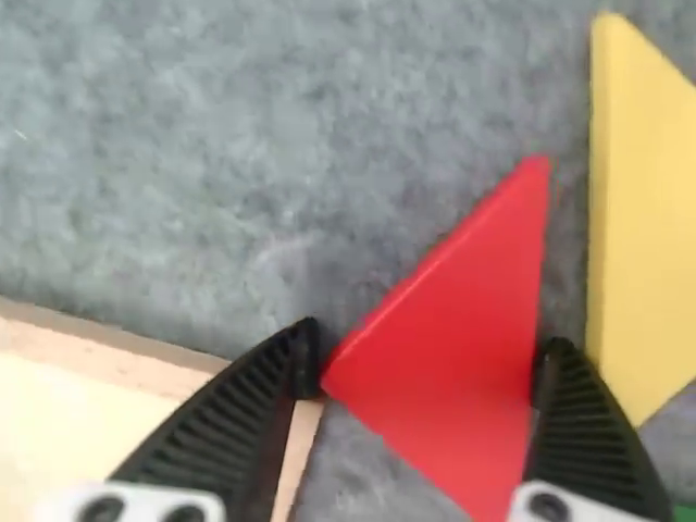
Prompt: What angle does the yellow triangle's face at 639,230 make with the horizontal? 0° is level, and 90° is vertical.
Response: 4°

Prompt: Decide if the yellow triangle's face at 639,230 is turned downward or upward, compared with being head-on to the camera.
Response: downward

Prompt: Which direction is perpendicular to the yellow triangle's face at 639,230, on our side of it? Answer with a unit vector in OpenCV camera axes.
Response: (0.02, 0.20, -0.98)

